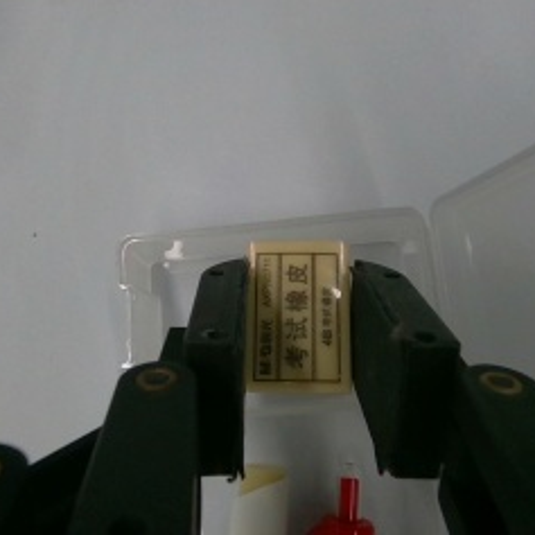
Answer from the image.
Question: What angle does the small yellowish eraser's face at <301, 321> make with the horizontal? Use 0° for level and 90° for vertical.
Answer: 8 degrees

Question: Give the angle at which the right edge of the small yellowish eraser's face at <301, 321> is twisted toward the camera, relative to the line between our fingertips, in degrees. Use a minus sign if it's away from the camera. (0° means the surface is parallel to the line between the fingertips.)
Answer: 5

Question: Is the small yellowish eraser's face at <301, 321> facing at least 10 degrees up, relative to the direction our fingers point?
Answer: yes

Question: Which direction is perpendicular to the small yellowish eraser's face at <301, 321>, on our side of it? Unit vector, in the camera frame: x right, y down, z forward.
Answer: (-0.05, -0.09, -0.99)

